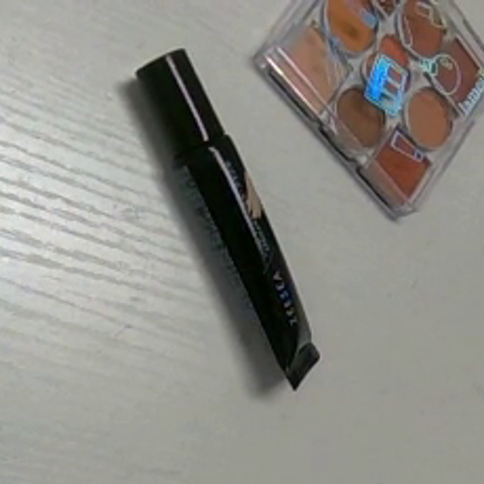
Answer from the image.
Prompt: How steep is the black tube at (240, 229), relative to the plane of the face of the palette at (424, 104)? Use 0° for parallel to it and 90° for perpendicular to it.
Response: 1°

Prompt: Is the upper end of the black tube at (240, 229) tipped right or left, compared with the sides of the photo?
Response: Left

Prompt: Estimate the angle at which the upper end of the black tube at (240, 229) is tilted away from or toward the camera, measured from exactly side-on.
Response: 2° toward the camera

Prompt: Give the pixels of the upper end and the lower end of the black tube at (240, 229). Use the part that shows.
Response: (159, 58) and (312, 380)

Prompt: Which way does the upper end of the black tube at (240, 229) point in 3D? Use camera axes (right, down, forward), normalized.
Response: (-0.44, -0.90, -0.04)

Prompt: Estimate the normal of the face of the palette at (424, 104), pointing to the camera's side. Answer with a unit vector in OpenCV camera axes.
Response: (0.44, -0.16, -0.88)

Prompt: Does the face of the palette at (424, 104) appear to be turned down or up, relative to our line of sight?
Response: Up

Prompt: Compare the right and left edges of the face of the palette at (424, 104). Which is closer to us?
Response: The left edge

